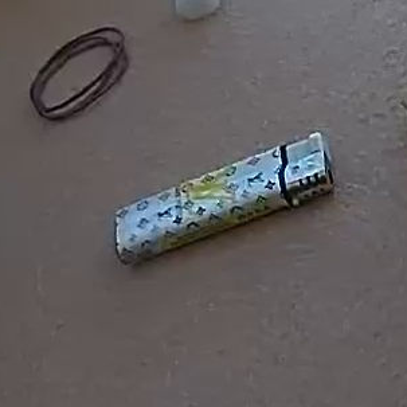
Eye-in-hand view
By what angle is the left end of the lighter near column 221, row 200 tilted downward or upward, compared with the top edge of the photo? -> 22° downward
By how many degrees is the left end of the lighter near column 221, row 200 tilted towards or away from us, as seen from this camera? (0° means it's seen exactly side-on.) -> 17° away from us
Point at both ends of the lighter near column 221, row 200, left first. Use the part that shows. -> column 112, row 244 and column 331, row 157
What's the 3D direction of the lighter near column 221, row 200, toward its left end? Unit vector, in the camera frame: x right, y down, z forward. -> [-0.89, 0.34, 0.31]
